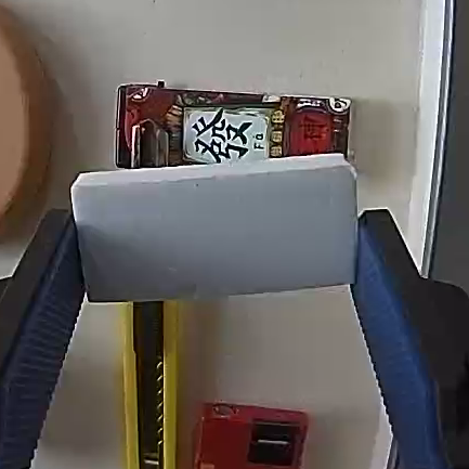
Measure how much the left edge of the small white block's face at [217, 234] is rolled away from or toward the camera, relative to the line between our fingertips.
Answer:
0°
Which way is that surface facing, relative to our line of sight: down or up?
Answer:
Down
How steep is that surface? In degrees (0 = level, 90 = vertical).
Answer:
10°
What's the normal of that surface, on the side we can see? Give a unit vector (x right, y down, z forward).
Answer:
[0.02, 0.35, -0.94]
